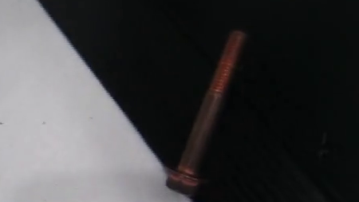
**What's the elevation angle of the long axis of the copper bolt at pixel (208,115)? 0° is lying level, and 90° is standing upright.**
1 deg

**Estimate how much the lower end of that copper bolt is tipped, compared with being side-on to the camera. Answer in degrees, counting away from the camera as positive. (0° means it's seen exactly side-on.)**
-9

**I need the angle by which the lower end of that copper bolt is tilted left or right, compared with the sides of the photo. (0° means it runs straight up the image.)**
left by 21 deg

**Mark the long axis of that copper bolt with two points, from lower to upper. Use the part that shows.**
(179,192) and (240,30)

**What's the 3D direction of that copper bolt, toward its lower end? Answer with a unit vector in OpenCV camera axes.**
x=-0.33, y=0.93, z=-0.15

